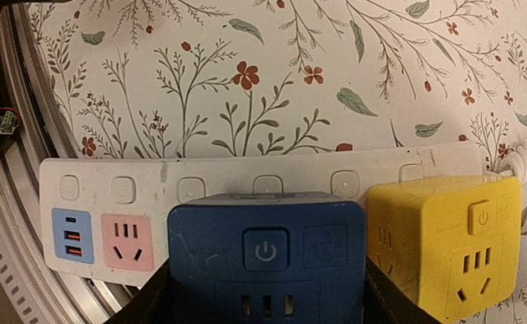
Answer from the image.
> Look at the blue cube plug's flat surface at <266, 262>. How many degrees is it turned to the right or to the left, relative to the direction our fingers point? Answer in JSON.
{"direction": "left", "degrees": 2}
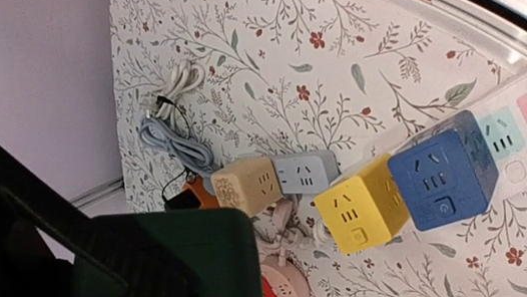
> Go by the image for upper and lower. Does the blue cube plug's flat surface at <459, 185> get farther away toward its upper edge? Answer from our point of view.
nope
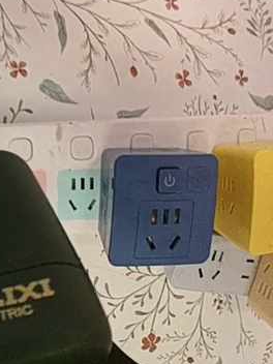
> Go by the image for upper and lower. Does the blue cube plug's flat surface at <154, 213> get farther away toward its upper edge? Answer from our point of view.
nope
